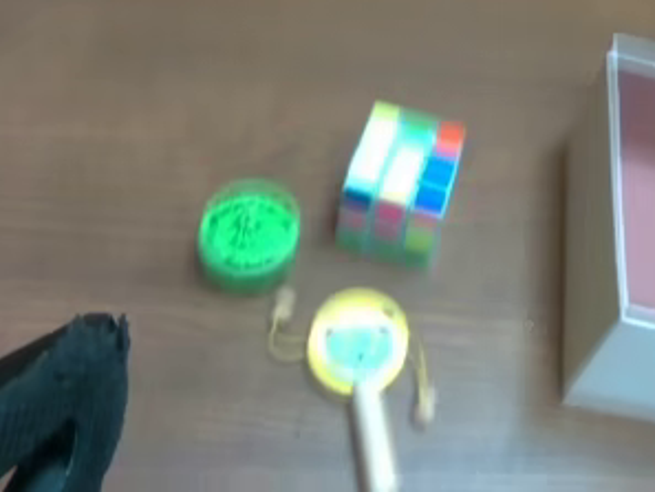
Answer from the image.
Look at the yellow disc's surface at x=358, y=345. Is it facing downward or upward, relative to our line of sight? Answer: up
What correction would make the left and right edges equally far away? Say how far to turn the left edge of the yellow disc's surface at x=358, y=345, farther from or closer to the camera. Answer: turn it farther from the camera by 5 deg
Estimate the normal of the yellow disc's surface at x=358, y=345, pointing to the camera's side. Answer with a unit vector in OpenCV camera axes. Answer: [0.05, -0.60, -0.80]
